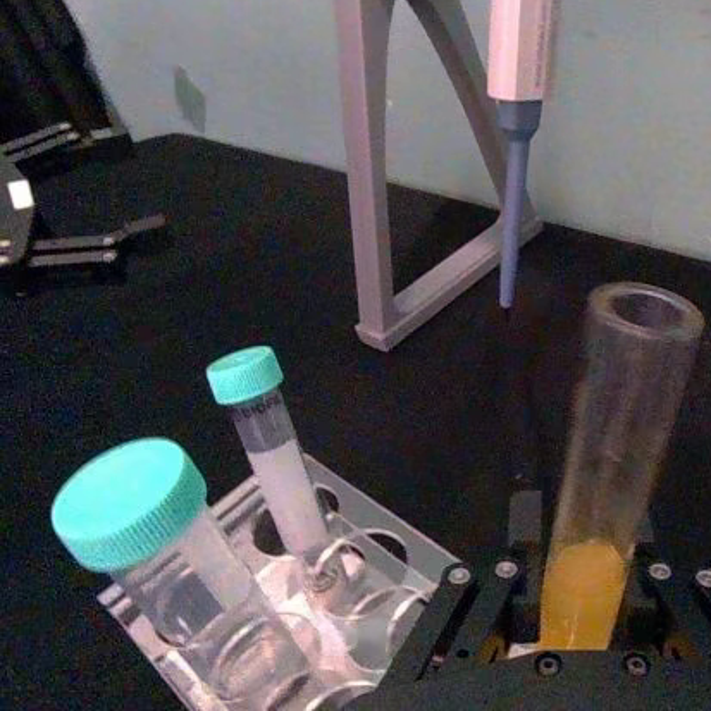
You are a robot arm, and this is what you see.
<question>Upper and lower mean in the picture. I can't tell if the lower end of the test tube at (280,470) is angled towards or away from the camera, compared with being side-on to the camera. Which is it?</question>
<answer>away</answer>
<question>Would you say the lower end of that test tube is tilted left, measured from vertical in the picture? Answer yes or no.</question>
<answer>no</answer>
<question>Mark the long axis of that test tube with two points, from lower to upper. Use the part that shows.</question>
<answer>(327,591) and (236,352)</answer>
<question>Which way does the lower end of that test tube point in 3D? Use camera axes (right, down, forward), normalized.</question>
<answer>[0.31, 0.92, 0.24]</answer>
